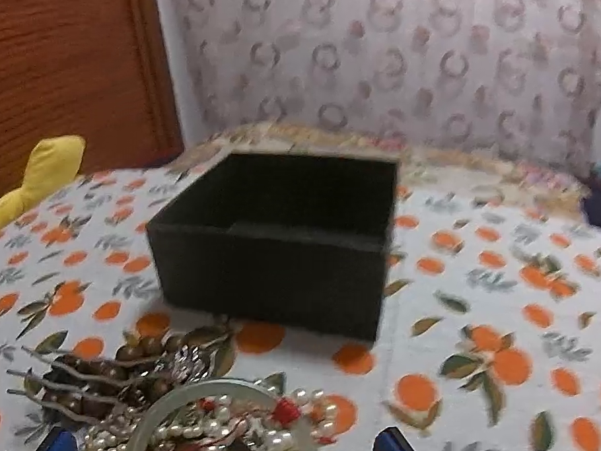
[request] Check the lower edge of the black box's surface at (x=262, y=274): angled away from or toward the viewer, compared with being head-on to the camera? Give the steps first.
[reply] Normal (right, down, forward): [-0.25, 0.48, -0.84]
Result: Away
